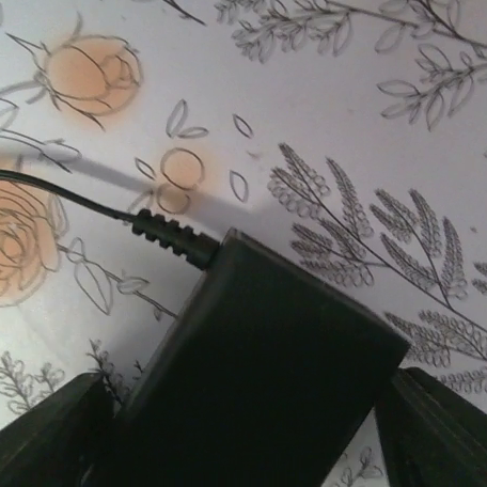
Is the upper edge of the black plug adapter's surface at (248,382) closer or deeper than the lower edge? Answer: Closer.
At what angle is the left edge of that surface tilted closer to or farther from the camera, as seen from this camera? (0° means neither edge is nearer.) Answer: 3 deg closer.
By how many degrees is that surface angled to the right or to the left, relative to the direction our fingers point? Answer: 4 deg right.
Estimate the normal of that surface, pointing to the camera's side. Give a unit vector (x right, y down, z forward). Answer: x=0.03, y=0.15, z=-0.99
